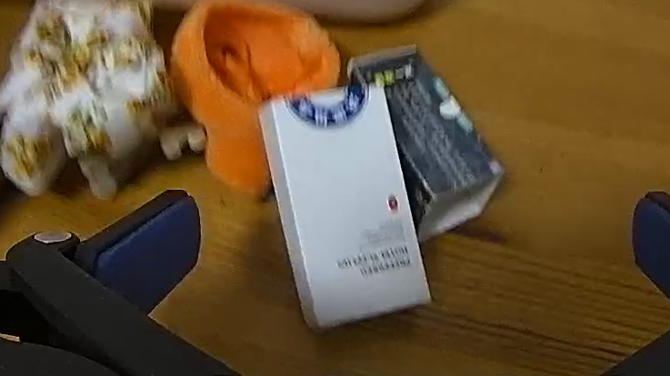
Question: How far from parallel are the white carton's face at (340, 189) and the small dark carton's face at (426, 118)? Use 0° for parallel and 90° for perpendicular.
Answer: 23°.

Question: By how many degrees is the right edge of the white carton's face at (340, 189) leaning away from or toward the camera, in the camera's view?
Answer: Away by 8°.

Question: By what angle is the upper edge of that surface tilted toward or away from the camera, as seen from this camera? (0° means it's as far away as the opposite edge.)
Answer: Away by 8°.

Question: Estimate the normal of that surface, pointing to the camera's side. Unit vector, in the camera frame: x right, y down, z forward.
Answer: [0.14, -0.14, -0.98]

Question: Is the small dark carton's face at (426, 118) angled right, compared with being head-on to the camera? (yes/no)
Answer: Yes.

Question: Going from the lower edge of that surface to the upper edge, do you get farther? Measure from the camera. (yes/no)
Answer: Yes.

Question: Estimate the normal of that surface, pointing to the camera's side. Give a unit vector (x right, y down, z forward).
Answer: [0.10, -0.51, -0.85]

